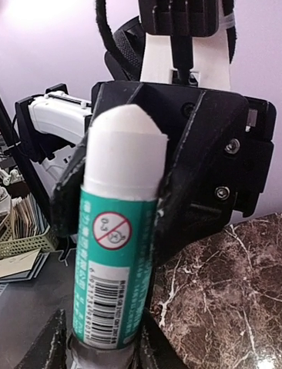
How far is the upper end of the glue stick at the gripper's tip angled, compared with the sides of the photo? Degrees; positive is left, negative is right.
-6
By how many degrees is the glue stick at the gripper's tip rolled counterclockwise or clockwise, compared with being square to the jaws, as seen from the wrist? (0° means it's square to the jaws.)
5 degrees clockwise.
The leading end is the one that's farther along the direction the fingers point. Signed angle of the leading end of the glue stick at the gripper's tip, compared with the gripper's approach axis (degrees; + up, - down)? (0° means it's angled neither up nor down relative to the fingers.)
74
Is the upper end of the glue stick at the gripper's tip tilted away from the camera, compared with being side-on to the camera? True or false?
False.
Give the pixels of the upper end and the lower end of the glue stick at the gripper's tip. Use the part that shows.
(128, 104) and (102, 349)
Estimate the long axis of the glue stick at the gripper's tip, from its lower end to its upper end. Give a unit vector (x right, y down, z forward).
x=0.11, y=-0.98, z=-0.15
